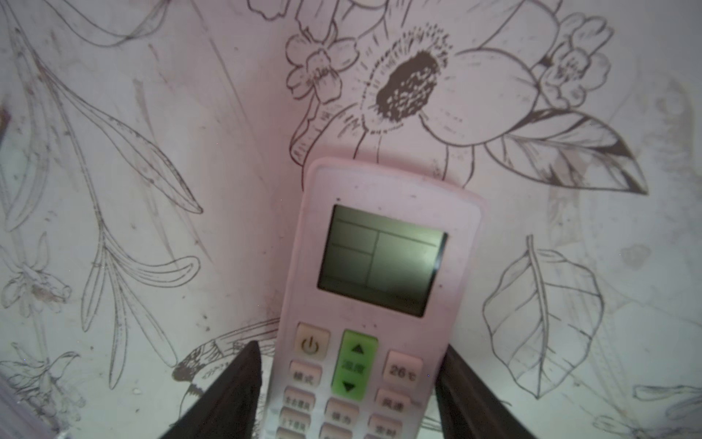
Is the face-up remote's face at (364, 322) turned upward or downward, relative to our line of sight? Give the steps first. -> Normal (right, down, forward): x=-0.07, y=0.17, z=-0.98
Result: down
